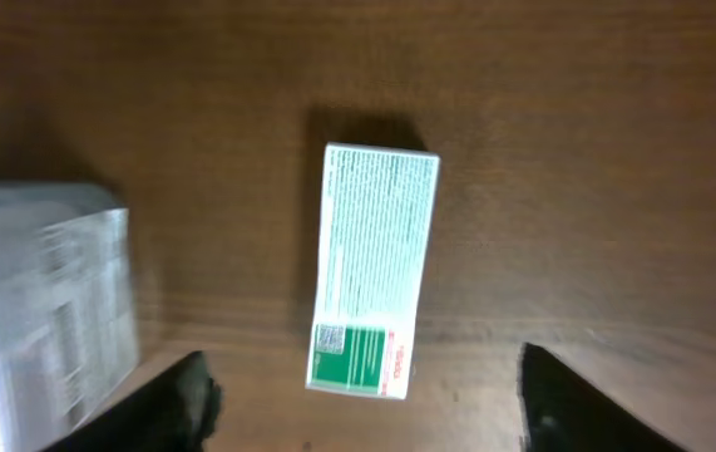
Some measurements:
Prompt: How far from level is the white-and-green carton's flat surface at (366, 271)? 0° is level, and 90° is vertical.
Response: 1 degree

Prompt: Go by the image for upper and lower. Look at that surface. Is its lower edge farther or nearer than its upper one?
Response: Farther

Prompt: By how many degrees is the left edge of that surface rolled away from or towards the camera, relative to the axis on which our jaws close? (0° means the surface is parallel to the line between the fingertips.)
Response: 2 degrees away from the camera

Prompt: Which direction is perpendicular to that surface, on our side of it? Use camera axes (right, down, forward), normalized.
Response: (-0.02, 0.19, -0.98)

